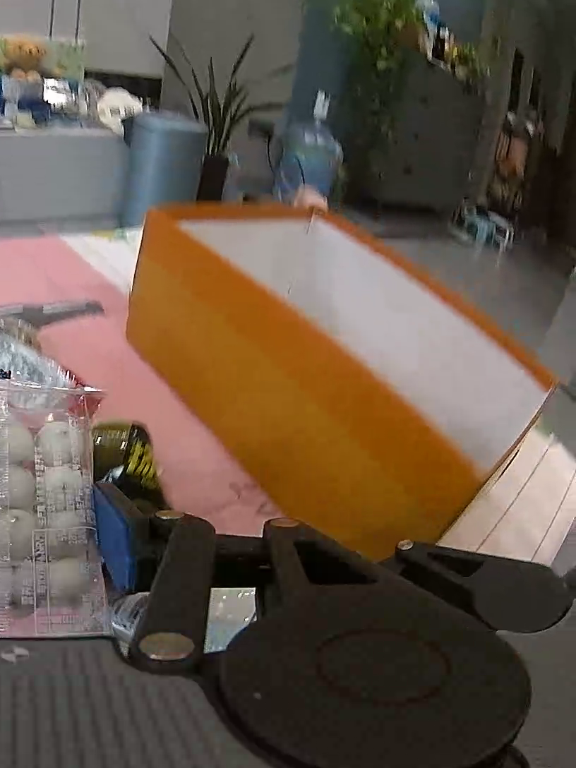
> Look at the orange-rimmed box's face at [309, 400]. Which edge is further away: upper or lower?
lower
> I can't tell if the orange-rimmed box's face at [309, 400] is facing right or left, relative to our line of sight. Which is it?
left
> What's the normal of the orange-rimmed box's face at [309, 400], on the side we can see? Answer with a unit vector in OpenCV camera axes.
x=-0.64, y=0.20, z=-0.74
